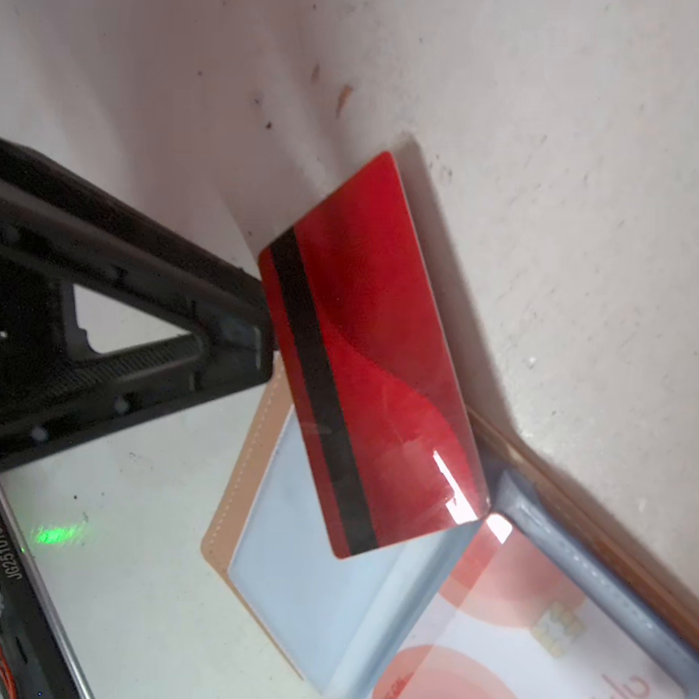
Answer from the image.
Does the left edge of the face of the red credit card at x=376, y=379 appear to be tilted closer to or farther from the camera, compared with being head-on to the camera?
Farther
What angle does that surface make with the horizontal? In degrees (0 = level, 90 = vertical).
3°
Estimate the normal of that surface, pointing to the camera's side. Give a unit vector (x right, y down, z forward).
(-0.69, -0.05, -0.72)
